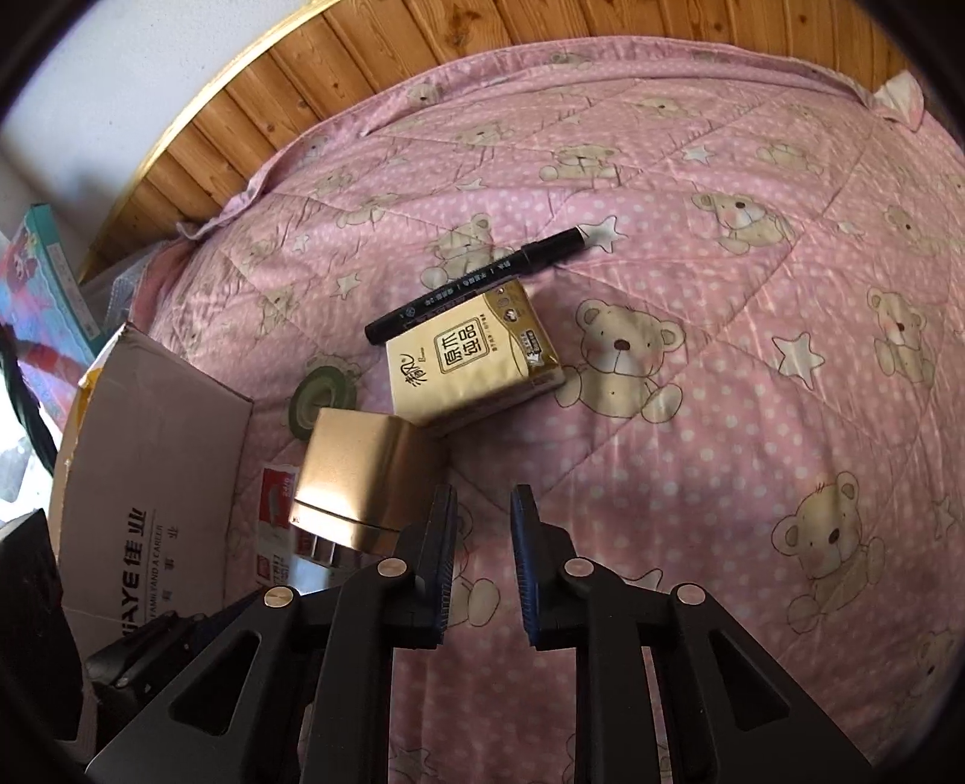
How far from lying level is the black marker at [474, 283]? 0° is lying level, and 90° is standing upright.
0 degrees
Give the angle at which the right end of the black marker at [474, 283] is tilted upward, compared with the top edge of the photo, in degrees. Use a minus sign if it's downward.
25
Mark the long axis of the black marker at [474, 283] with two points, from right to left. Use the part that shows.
[584, 235] and [367, 338]
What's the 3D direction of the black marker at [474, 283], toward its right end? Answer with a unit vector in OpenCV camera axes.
[0.90, -0.40, -0.17]
